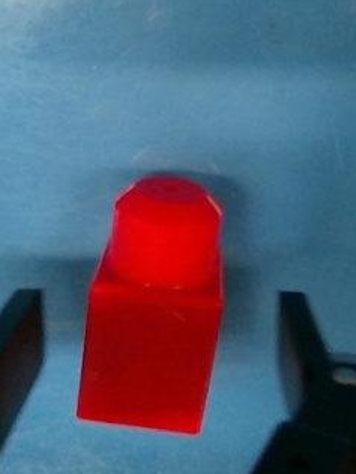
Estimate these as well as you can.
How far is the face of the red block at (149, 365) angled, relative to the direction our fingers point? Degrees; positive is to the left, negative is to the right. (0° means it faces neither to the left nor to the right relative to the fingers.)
1

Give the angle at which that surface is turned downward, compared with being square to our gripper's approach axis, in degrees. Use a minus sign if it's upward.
6

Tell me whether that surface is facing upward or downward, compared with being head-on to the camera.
Down

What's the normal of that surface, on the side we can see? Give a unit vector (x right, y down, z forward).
[-0.04, 0.38, -0.92]

